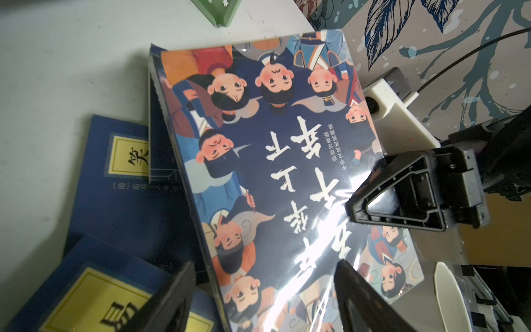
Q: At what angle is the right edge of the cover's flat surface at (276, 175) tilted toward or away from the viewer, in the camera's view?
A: 19° away from the viewer
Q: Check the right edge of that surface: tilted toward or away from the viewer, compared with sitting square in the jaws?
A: away from the viewer
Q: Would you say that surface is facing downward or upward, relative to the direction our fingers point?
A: upward
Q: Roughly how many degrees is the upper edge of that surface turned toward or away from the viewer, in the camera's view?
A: 5° away from the viewer
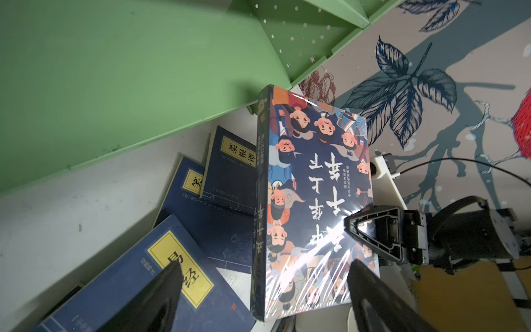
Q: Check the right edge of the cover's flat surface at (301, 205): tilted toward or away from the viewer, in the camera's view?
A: away from the viewer
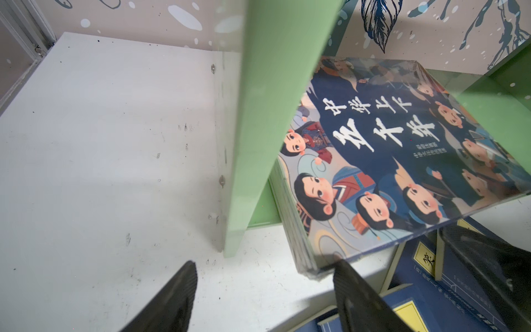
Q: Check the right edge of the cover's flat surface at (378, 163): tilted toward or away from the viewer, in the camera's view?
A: away from the viewer
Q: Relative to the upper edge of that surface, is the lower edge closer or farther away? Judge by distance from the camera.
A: closer
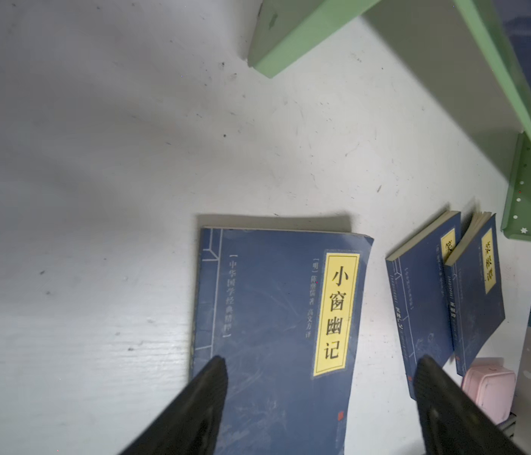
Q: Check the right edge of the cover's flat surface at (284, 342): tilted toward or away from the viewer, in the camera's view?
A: away from the viewer
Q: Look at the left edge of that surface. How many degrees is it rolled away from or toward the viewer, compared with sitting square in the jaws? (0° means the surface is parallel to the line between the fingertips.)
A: 32° toward the viewer
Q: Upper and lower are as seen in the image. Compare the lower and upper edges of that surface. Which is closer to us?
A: the upper edge
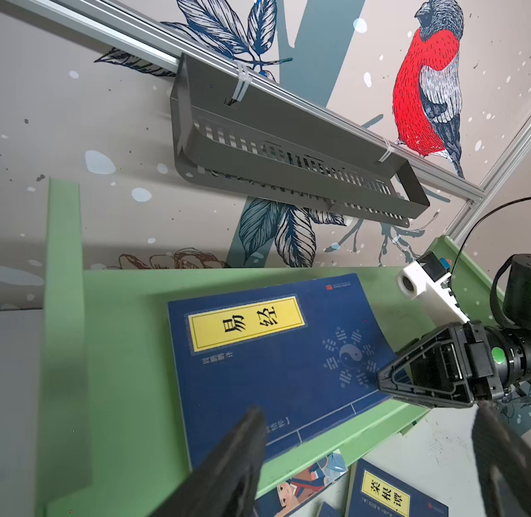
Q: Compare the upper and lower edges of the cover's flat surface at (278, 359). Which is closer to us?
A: the lower edge
